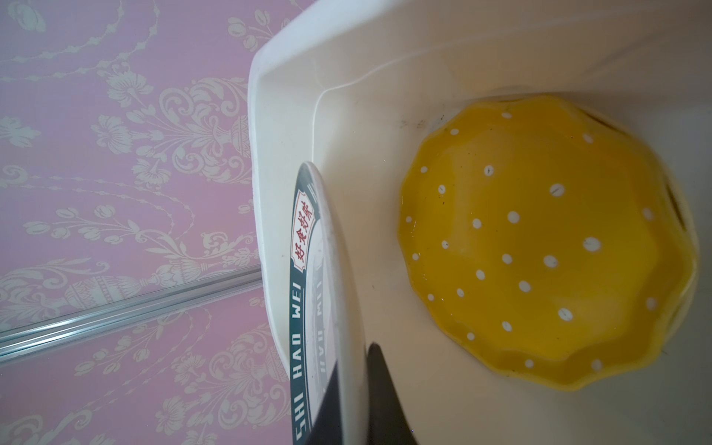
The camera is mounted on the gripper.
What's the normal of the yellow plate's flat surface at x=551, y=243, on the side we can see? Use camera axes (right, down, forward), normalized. [-0.84, 0.18, -0.52]
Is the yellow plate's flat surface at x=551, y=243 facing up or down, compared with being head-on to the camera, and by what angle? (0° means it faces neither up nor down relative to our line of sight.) 14° down
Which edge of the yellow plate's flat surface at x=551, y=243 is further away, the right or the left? The left edge
